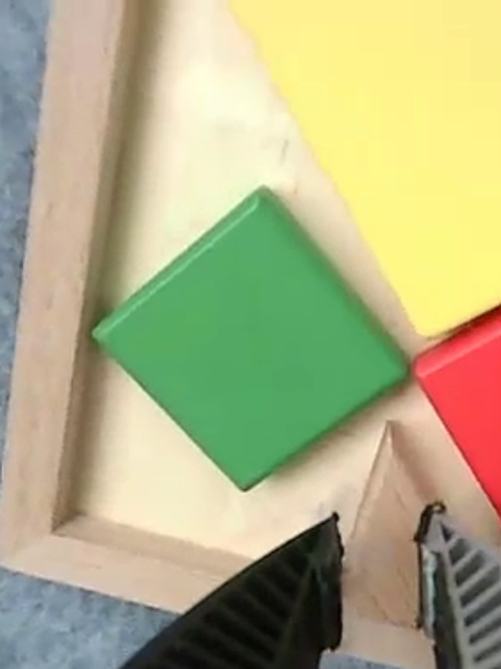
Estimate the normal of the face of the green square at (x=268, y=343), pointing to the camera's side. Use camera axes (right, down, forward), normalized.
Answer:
x=-0.18, y=0.30, z=-0.94
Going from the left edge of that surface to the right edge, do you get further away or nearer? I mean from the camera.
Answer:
Nearer.
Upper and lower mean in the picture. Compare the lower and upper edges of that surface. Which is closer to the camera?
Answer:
Upper.
